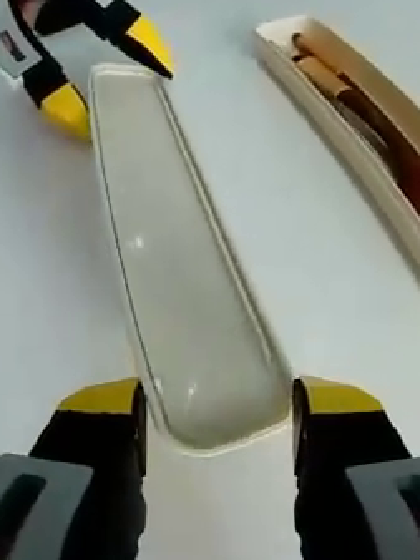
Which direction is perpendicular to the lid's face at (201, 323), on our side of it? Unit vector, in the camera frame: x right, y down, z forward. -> (0.04, -0.42, -0.91)
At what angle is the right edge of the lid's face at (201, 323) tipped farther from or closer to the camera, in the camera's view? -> 1° farther from the camera
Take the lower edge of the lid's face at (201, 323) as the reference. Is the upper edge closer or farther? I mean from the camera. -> Farther
